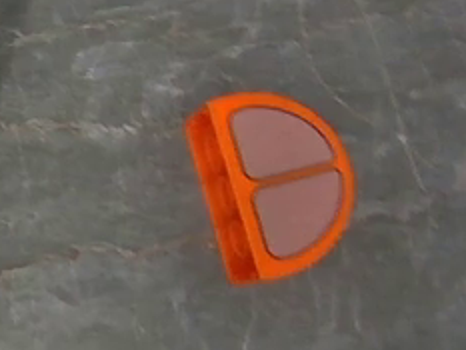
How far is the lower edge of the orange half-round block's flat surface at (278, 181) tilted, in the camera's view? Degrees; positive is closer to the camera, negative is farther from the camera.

10

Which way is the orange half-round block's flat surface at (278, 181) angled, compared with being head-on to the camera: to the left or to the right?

right

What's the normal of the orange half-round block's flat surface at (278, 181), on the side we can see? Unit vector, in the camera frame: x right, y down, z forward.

x=0.30, y=-0.18, z=-0.94

